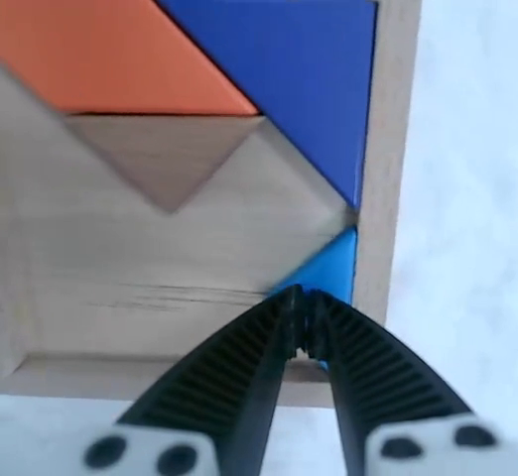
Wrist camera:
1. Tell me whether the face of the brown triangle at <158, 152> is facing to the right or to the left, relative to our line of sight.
left
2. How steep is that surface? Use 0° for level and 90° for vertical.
2 deg
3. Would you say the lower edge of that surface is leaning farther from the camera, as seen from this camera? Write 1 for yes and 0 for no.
1
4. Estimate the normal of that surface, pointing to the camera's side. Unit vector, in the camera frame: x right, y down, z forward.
(-0.15, 0.40, -0.91)
